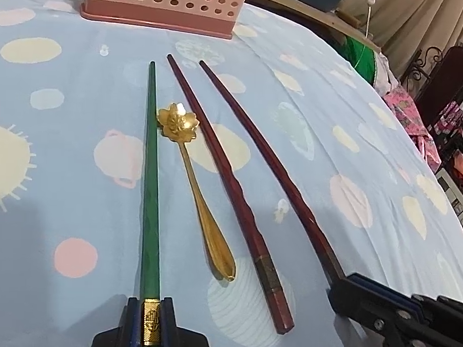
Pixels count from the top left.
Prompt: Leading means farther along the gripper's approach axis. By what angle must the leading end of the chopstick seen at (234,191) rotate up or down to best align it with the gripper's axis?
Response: Turn it 44° down.

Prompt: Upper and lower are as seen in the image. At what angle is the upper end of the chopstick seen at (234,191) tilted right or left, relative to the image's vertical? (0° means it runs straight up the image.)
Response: 23° left.

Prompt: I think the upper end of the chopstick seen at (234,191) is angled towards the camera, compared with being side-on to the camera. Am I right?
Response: No.

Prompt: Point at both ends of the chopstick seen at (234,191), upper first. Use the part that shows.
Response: (168,54) and (286,333)

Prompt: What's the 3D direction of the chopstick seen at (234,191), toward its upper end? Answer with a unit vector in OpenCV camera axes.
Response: [-0.34, -0.76, 0.56]

